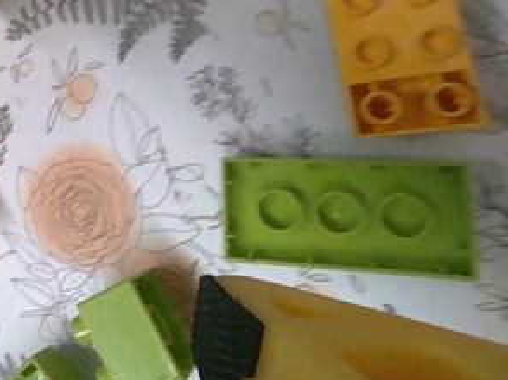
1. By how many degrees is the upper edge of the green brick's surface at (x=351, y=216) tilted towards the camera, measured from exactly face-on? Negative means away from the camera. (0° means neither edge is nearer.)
-2
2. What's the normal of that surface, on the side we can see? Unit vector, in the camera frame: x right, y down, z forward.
(-0.06, -0.06, -1.00)
